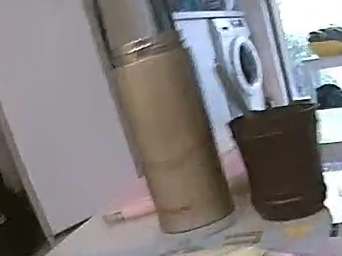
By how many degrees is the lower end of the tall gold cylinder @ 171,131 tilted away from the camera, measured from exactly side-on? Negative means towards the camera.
7
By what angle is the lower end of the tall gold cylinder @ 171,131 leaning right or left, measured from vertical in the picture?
16 deg right
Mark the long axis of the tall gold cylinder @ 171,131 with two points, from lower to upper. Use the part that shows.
199,227 and 145,37
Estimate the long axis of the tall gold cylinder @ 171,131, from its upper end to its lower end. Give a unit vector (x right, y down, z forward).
[0.28, 0.95, 0.11]
